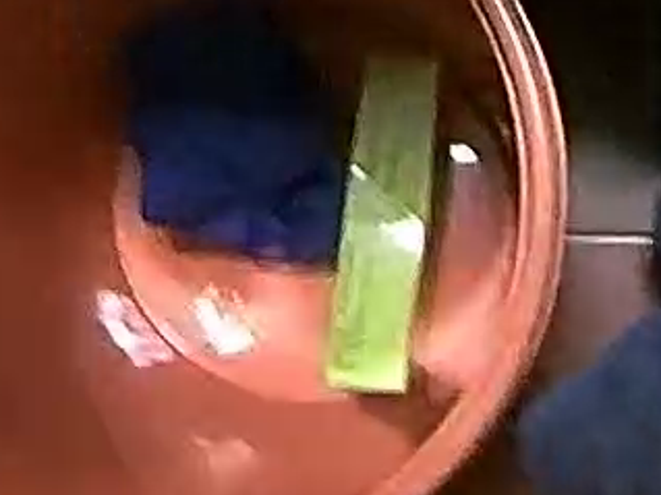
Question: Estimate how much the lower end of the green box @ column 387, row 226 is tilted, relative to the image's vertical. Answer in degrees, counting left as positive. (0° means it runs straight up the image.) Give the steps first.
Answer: Ends: lower column 366, row 395; upper column 406, row 55
Result: 7

